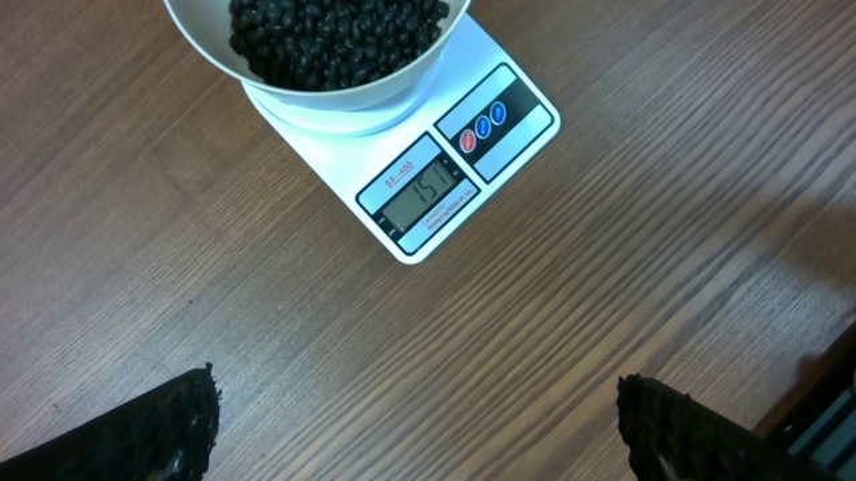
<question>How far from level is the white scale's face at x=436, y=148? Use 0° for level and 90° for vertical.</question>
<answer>6 degrees.</answer>
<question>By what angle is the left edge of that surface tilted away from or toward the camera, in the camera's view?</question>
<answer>Toward the camera by 6 degrees.</answer>
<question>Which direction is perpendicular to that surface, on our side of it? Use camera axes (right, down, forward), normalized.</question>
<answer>x=0.09, y=0.00, z=-1.00</answer>
